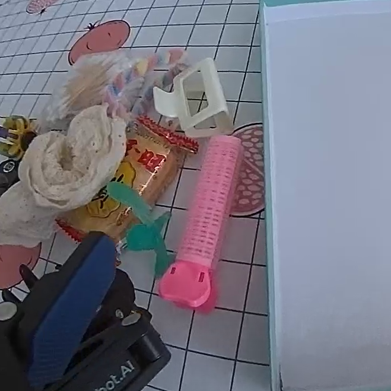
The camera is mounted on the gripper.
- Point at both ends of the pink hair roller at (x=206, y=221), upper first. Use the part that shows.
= (x=230, y=135) and (x=184, y=307)
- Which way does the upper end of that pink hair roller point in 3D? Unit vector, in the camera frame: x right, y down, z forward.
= (0.26, -0.90, 0.34)
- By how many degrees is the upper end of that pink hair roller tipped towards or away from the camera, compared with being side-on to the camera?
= away by 18 degrees
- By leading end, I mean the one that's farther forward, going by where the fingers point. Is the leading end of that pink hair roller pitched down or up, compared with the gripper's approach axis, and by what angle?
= up by 42 degrees
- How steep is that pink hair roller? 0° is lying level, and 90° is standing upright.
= 2 degrees
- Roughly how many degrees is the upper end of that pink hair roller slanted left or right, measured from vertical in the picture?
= right by 15 degrees
